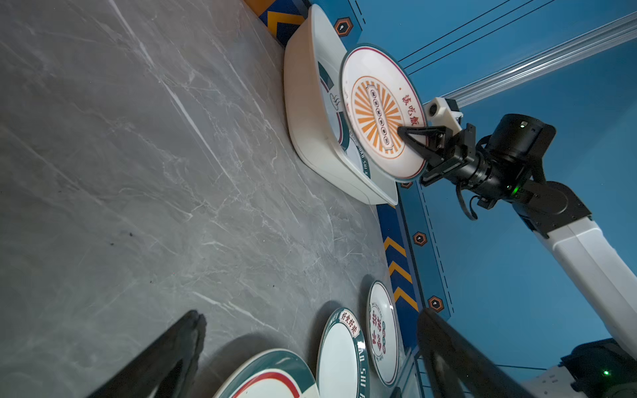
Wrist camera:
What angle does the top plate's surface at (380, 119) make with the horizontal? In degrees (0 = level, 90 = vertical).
25°

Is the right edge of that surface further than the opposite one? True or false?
True

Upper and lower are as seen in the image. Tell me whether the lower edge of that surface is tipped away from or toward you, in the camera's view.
Toward me

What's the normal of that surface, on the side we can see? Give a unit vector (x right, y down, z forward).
[0.56, -0.19, -0.80]

